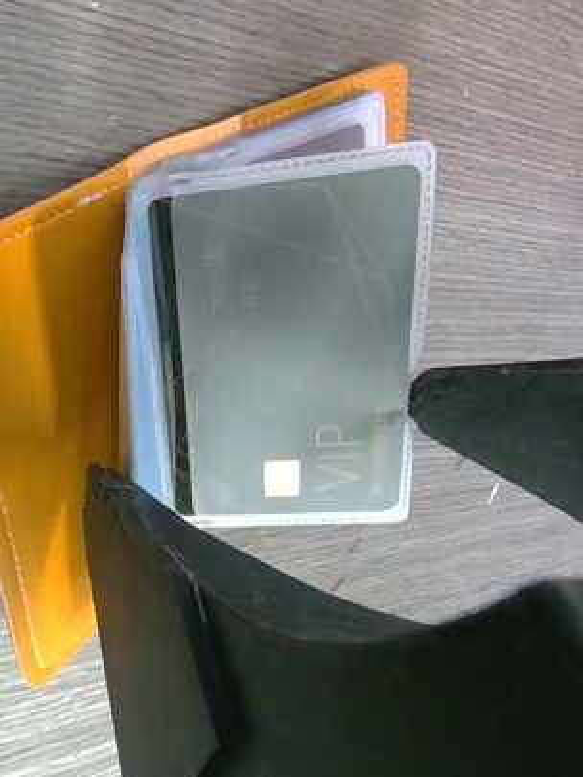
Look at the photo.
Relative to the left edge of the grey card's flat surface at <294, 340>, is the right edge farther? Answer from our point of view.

yes

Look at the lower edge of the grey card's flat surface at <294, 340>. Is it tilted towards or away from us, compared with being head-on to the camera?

away

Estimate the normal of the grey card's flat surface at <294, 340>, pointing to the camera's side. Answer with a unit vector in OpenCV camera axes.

(0.13, 0.44, -0.89)

